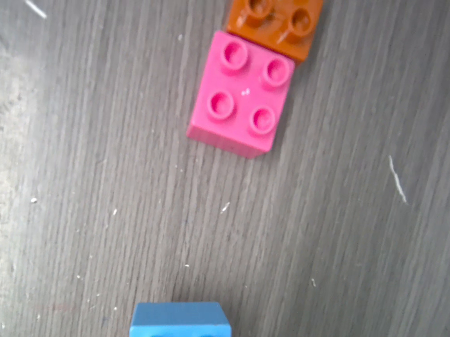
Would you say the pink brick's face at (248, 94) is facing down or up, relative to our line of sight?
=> Up.
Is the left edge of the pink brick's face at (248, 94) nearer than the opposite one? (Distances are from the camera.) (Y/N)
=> Y
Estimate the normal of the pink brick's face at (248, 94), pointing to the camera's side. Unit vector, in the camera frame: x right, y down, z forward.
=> (0.25, -0.09, -0.96)
